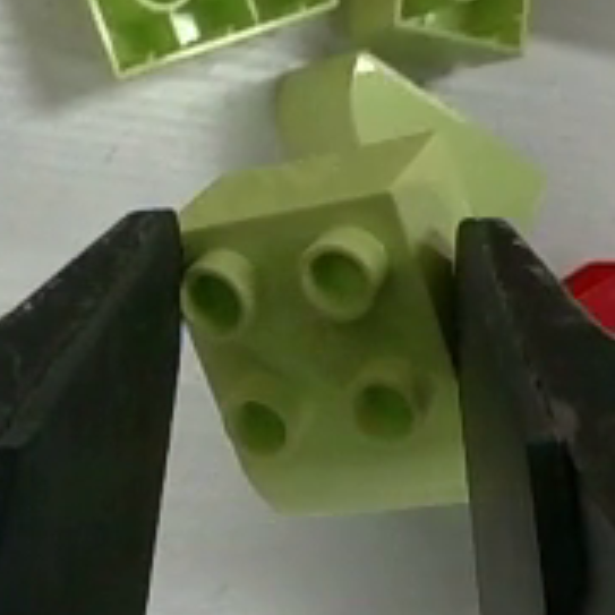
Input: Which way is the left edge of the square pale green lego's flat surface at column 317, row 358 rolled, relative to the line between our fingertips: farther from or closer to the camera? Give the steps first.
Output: Normal (right, down, forward): x=-0.26, y=0.40, z=-0.88
Line between the fingertips: x=1.00, y=0.00, z=-0.07
Result: farther
